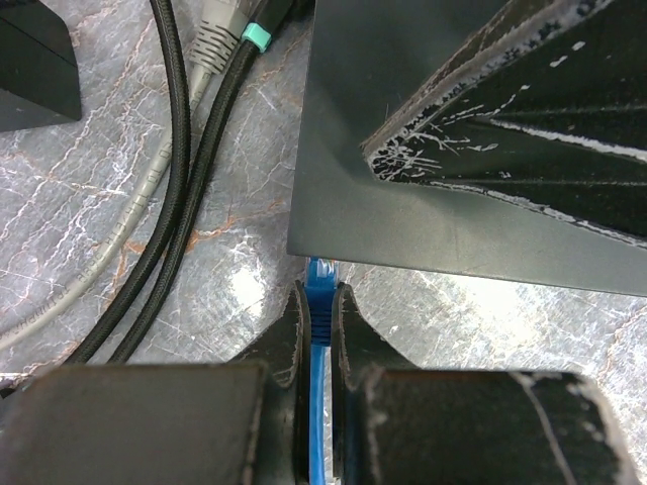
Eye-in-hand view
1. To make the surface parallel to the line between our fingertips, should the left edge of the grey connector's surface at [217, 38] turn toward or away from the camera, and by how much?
turn it away from the camera by 2 degrees
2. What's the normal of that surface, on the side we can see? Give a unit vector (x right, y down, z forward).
[0.02, 0.11, -0.99]
